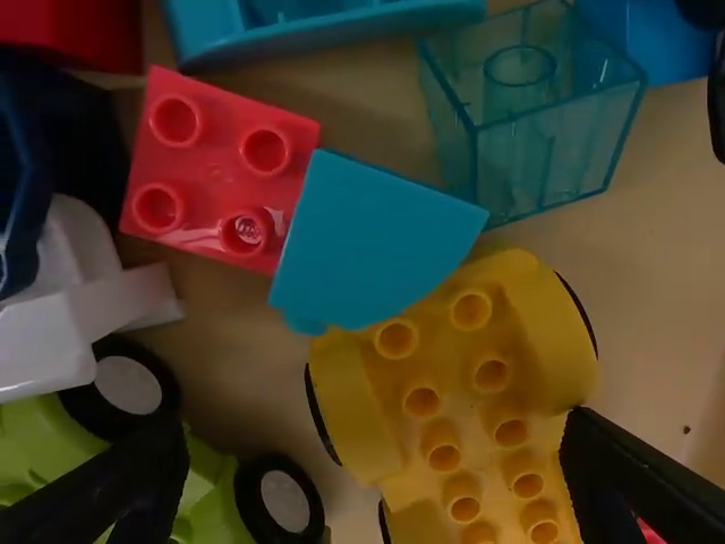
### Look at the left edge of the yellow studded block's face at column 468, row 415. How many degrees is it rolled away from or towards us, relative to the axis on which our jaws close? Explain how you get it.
Normal (right, down, forward): [0.04, 0.25, -0.97]
Line between the fingertips: [1.00, -0.01, -0.03]
Result: towards by 4°

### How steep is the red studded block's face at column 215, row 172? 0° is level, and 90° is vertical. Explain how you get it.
Normal (right, down, forward): [0.03, 0.23, -0.97]
Up: [0.04, 0.26, -0.96]
Result: 2°

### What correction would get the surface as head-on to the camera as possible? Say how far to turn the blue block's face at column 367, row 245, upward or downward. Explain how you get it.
Normal (right, down, forward): [0.02, 0.32, -0.95]
Result: turn it up by 15°

